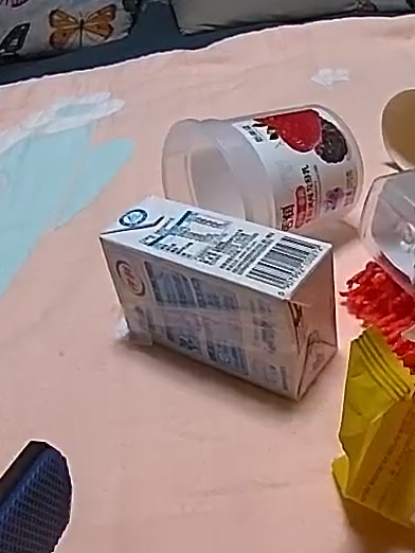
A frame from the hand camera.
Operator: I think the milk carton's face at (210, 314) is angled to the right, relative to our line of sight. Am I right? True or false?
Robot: false
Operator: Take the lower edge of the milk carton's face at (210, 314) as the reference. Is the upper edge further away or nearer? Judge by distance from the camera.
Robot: nearer
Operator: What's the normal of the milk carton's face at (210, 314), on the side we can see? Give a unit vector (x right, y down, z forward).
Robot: x=-0.59, y=0.57, z=-0.57
